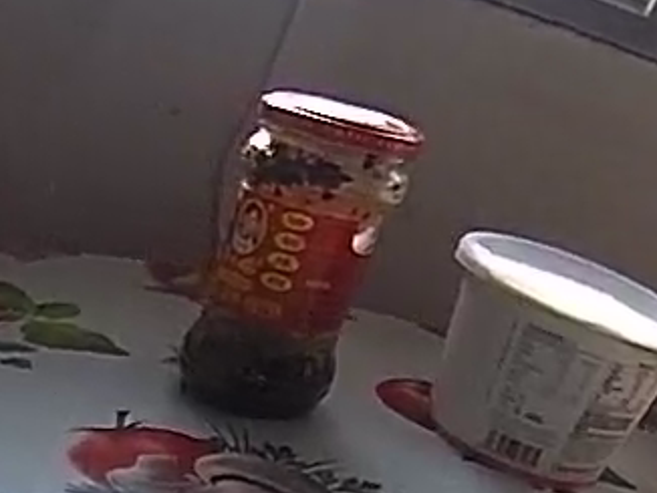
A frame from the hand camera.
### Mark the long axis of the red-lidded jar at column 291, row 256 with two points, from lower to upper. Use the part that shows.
column 243, row 415 and column 344, row 100

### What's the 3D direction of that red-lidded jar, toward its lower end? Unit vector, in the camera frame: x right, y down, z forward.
[-0.27, 0.93, 0.24]

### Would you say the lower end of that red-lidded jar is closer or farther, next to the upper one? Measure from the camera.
Farther.

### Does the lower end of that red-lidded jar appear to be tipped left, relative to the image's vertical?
Yes.

